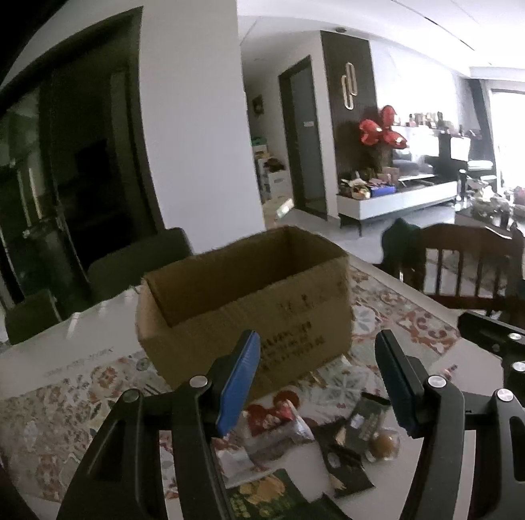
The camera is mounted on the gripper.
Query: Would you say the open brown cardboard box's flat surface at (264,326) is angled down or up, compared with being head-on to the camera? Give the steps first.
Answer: Normal (right, down, forward): x=0.35, y=0.36, z=-0.87
Result: Down
